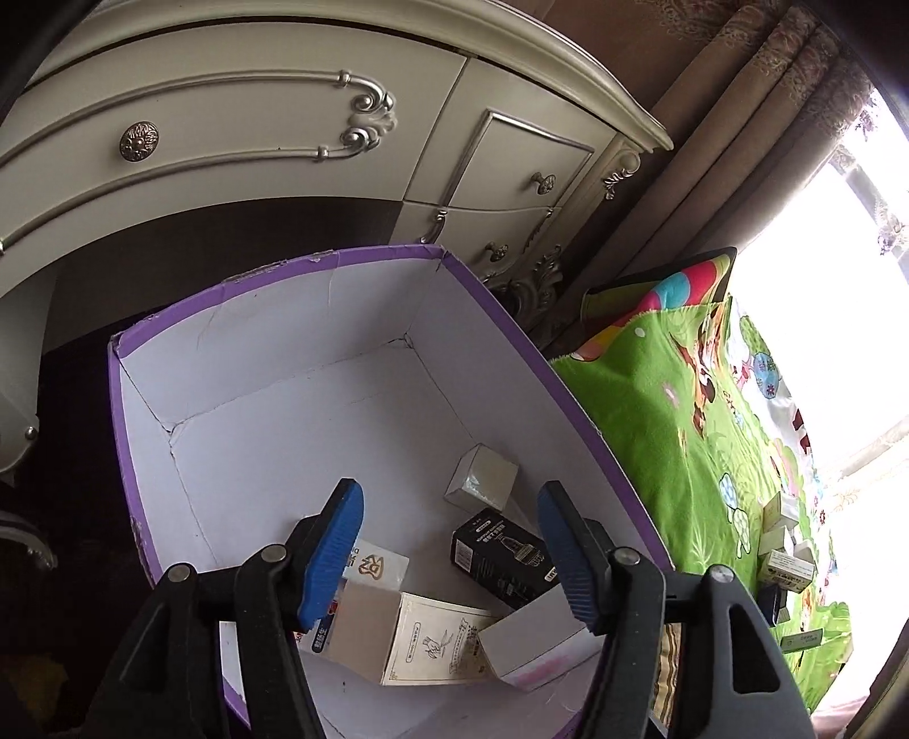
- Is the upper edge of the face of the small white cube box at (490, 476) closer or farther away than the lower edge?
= Farther away
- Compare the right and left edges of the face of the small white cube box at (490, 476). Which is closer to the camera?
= Left
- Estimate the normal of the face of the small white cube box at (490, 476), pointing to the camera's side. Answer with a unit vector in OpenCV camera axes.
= (0.41, -0.51, -0.76)
